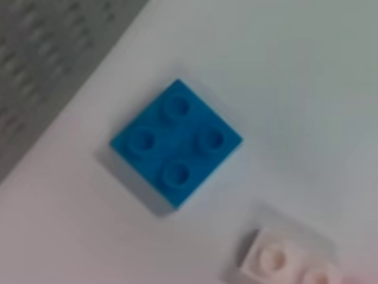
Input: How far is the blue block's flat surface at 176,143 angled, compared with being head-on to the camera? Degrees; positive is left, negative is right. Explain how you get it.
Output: Normal (right, down, forward): (-0.02, -0.17, -0.99)
Result: 2
